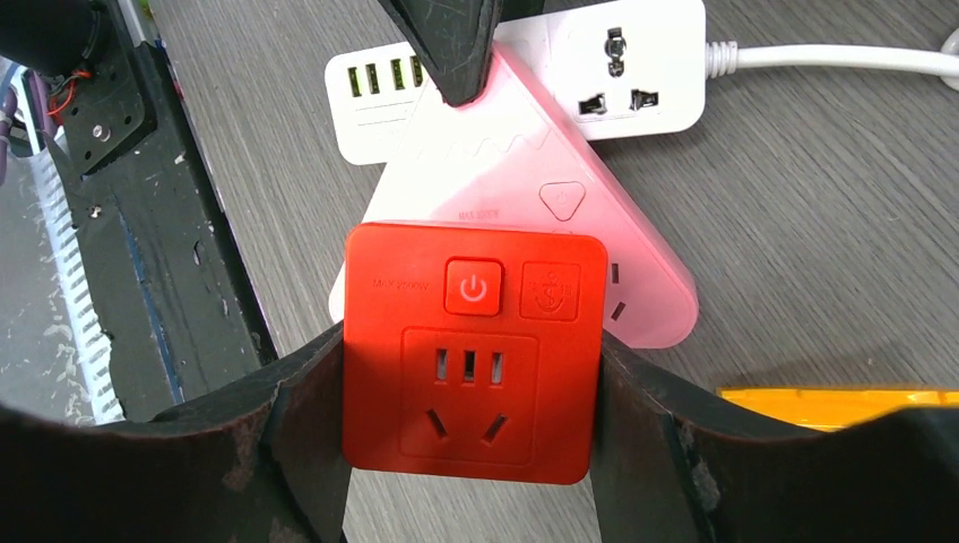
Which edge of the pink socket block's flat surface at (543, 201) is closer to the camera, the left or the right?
right
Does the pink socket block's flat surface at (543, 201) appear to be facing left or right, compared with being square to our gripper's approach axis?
left
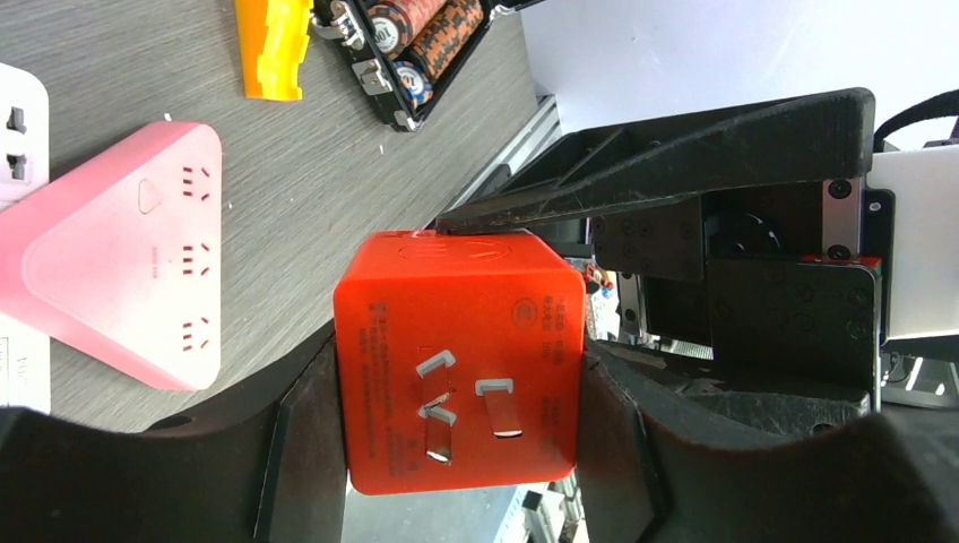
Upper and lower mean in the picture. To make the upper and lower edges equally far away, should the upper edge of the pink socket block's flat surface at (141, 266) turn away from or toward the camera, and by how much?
turn it away from the camera by 4°
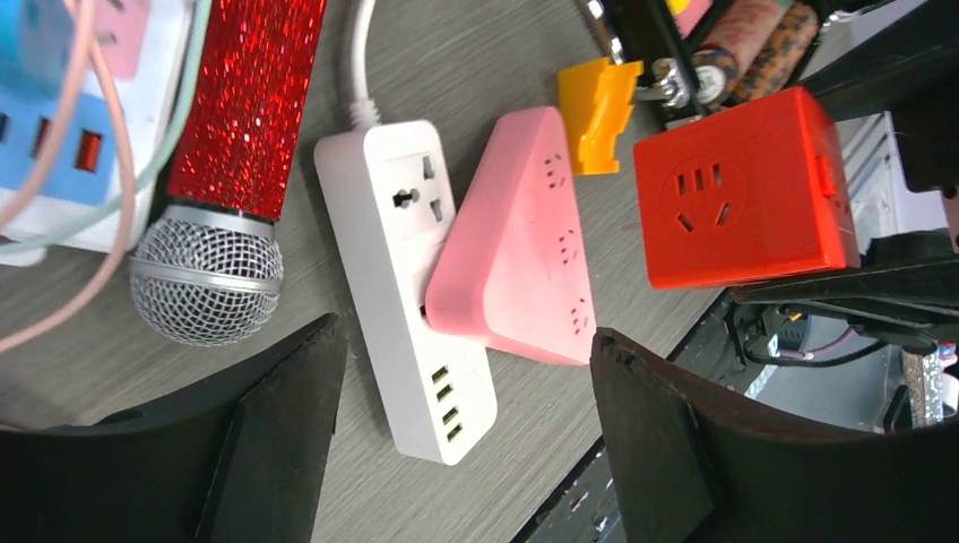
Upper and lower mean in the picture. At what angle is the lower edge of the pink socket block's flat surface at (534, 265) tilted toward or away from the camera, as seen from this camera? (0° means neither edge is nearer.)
toward by 5°
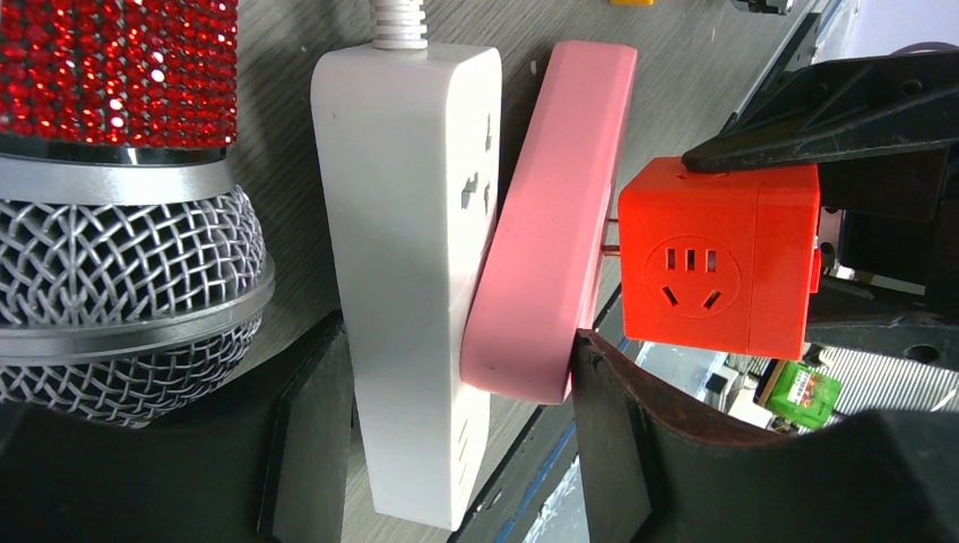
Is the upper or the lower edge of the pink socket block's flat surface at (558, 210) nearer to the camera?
lower
